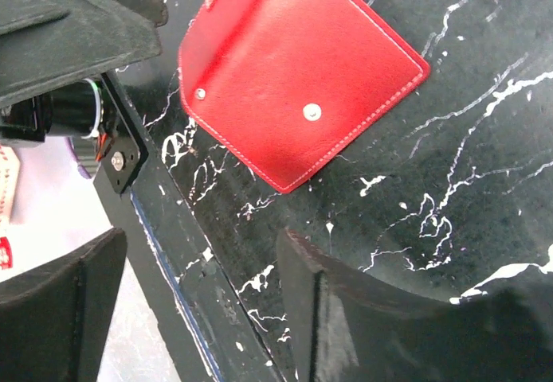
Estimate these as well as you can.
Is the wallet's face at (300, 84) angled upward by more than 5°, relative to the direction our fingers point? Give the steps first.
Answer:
Normal (right, down, forward): x=-0.21, y=0.43, z=-0.88
Fingers: x=-0.12, y=-0.76, z=0.64
Result: Yes
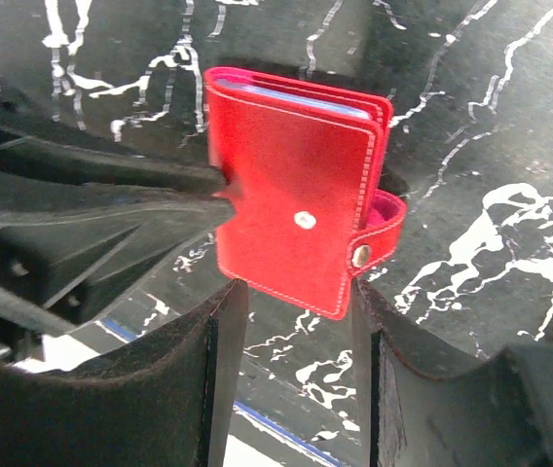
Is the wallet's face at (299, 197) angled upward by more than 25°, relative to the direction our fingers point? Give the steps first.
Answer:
Normal (right, down, forward): x=-0.46, y=0.54, z=-0.71
Fingers: x=0.05, y=-0.76, z=0.65
Result: No
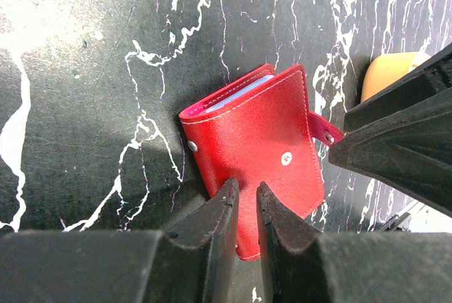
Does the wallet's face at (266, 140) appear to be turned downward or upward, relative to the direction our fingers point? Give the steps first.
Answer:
Normal (right, down, forward): x=0.52, y=0.28, z=-0.81
Fingers: x=0.06, y=-0.76, z=0.64
Result: Upward
